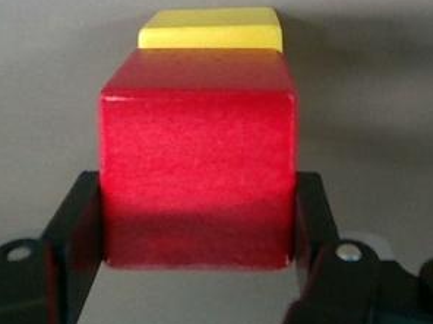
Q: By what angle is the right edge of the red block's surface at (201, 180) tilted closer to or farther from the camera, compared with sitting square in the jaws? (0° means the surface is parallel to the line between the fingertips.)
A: 1 degree farther
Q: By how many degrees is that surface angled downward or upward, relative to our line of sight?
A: 24 degrees down
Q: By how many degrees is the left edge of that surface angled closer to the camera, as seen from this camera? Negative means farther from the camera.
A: -3
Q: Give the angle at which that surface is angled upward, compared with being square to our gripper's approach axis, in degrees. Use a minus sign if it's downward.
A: 0
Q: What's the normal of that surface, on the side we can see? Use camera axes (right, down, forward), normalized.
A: [-0.02, 0.38, -0.93]
